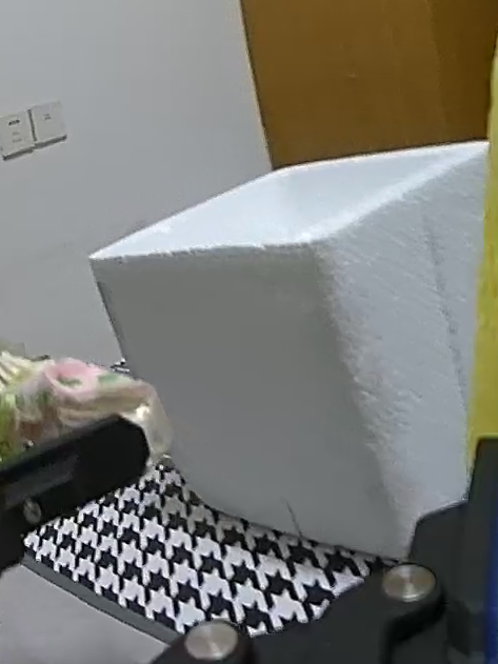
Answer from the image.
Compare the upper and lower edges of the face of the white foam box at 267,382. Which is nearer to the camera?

Upper

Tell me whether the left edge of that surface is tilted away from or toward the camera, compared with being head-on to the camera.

Away

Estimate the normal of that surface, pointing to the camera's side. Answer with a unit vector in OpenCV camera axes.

[-0.65, 0.45, -0.62]

